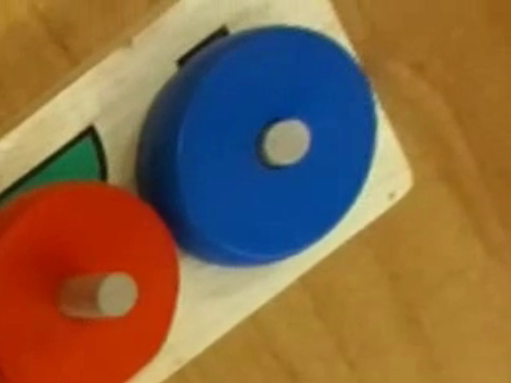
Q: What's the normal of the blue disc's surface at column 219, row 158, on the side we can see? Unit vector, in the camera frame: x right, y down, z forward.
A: (0.55, -0.07, -0.83)
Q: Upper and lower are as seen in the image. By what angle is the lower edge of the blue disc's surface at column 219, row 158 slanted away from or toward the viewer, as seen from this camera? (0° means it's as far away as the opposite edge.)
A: 6° toward
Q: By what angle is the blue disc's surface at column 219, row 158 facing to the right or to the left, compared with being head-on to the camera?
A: 32° right
